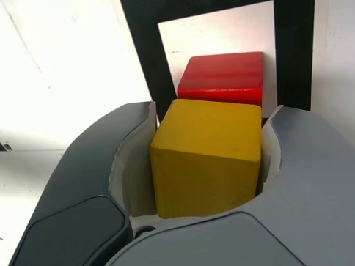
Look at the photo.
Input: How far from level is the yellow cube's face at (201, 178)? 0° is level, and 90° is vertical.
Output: 10°
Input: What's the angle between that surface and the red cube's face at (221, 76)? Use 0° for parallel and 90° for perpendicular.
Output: 79°
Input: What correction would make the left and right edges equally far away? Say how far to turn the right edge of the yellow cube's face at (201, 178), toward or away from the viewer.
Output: turn it away from the viewer by 11°
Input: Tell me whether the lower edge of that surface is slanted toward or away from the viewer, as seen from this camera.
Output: away
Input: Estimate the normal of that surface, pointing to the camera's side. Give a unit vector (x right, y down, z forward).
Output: (-0.22, 0.47, -0.86)
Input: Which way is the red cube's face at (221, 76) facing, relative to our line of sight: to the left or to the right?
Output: left
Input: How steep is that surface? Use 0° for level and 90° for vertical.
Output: 89°
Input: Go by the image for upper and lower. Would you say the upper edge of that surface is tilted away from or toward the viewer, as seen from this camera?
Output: away
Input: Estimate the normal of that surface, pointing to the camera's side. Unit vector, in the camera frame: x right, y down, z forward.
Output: (-0.15, -0.78, -0.61)
